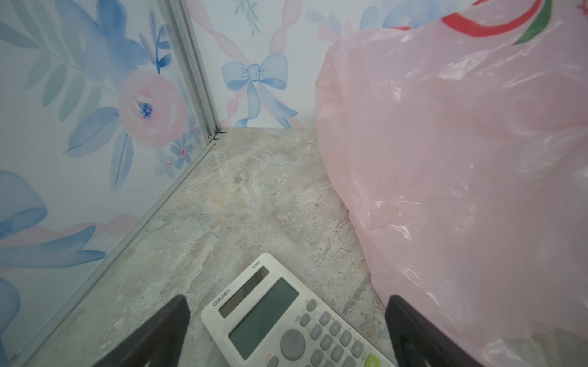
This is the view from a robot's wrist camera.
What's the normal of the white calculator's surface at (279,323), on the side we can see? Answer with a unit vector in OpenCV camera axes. (-0.07, -0.78, -0.62)
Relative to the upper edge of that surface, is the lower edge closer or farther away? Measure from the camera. closer
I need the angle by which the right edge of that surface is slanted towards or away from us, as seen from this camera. towards by 7 deg
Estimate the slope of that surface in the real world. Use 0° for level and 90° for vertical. 0 deg
